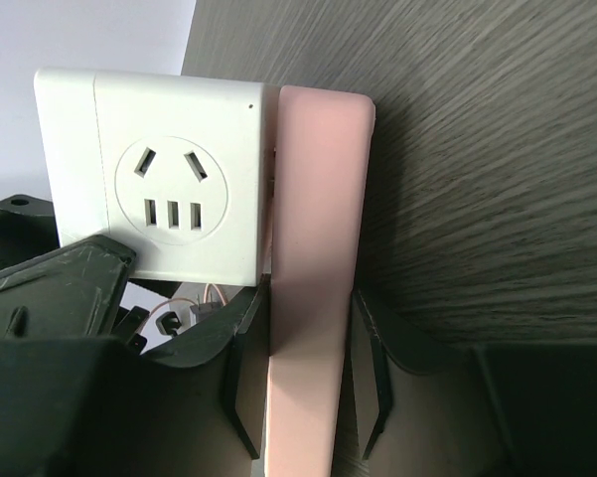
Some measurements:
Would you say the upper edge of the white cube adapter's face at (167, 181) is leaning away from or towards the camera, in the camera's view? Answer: towards the camera
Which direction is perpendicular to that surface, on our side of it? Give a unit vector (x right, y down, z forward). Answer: x=-0.03, y=0.39, z=-0.92
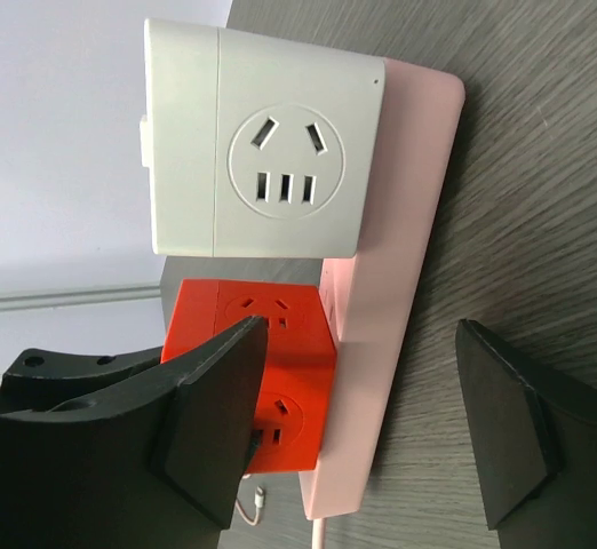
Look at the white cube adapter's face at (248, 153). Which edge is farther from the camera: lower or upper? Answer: the lower edge
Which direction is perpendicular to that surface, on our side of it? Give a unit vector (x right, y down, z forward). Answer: x=0.06, y=0.45, z=-0.89
